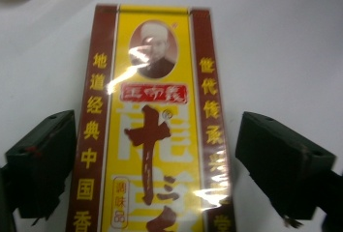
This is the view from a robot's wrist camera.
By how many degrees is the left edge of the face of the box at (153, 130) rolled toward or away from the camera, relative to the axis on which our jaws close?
1° toward
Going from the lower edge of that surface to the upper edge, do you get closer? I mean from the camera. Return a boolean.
false
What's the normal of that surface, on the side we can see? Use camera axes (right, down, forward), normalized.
x=0.17, y=-0.36, z=-0.92
